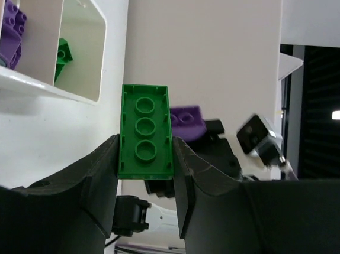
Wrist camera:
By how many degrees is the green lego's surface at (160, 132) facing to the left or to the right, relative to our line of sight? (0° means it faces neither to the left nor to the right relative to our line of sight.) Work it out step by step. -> Normal (right, down, forward): [0.19, -0.50, -0.84]
Result: 10 degrees to the right
